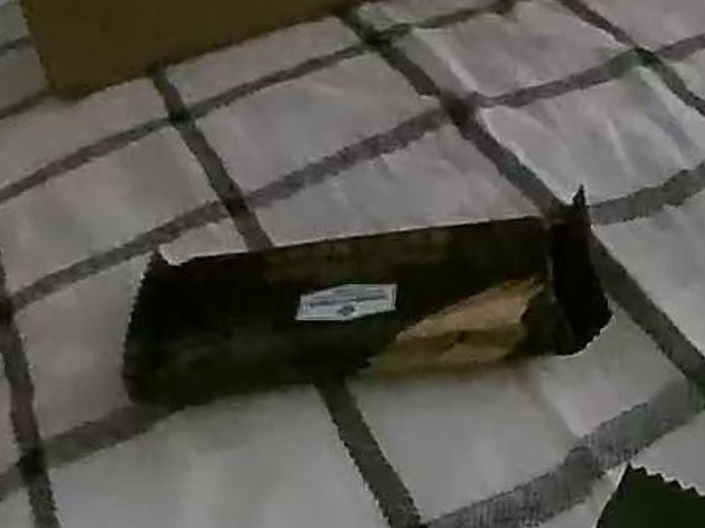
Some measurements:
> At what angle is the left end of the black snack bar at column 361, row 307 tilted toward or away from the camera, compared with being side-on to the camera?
6 degrees away from the camera
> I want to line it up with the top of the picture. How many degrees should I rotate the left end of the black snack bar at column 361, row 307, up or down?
Turn it 8 degrees up
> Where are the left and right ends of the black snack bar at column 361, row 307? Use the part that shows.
column 119, row 347 and column 605, row 275
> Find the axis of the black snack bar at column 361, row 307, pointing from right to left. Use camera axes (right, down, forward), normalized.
(-0.99, 0.14, 0.10)
